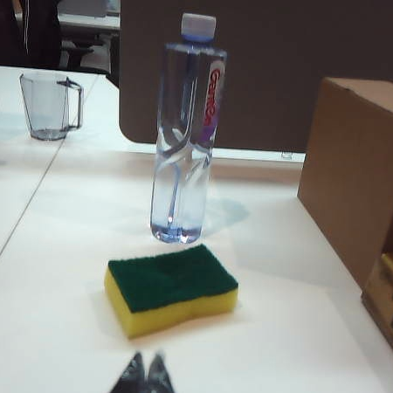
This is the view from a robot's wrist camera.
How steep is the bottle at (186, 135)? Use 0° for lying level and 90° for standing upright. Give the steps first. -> Ends: upper (202, 15); lower (173, 243)
Axis, lower to upper (right, down, forward): x=0.13, y=-0.88, z=-0.45
Up: x=0.11, y=-0.90, z=-0.42
Result: 88 degrees.
